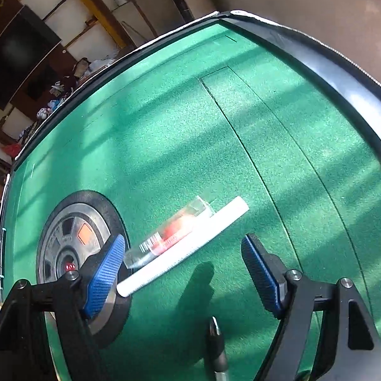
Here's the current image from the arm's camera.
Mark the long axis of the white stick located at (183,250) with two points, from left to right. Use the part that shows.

(118,293) and (244,201)

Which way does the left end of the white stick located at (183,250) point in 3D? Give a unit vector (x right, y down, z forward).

x=-0.77, y=0.63, z=0.04

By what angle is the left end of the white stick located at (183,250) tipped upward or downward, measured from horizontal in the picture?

36 degrees downward

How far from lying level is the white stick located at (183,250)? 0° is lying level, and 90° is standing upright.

1 degree

